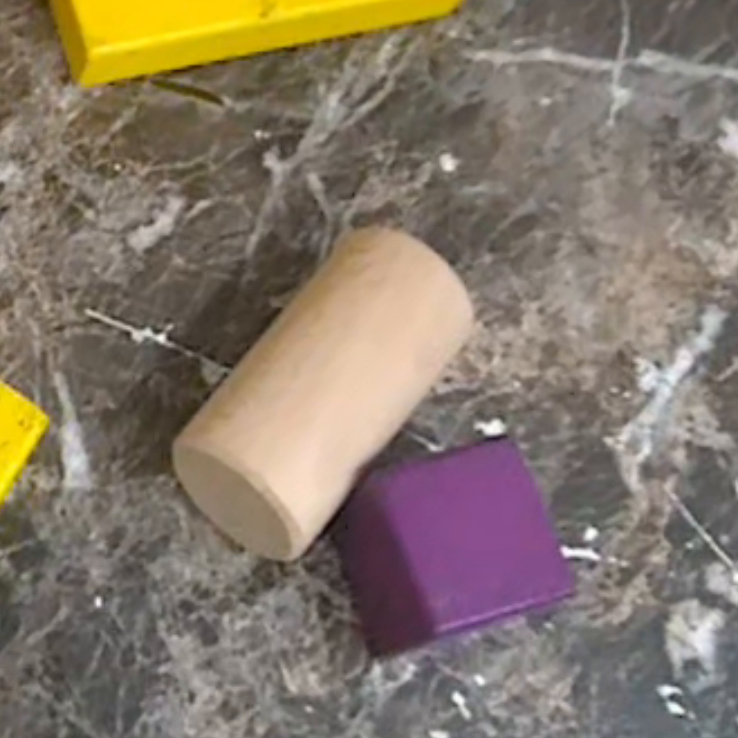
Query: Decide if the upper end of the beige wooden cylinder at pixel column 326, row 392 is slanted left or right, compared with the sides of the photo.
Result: Right.
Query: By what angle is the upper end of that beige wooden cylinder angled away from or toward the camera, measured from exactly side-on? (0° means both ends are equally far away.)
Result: 25° away.
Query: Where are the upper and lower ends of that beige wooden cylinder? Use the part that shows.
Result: column 435, row 254 and column 219, row 528
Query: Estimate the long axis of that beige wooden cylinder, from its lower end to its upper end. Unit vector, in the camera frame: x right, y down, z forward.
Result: [0.56, -0.70, 0.44]
